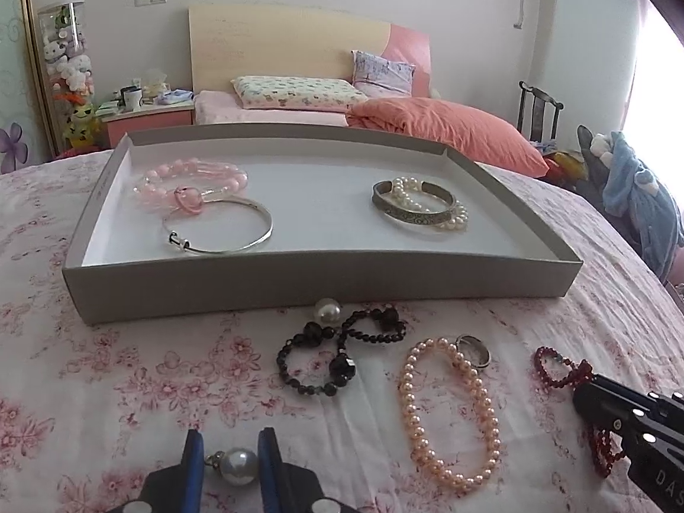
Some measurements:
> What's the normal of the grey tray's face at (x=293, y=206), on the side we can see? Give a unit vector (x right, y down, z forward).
(0.21, -0.78, -0.59)
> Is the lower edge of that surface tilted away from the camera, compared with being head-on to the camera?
no
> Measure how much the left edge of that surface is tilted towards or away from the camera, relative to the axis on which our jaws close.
1 degree away
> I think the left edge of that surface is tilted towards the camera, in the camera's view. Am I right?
yes
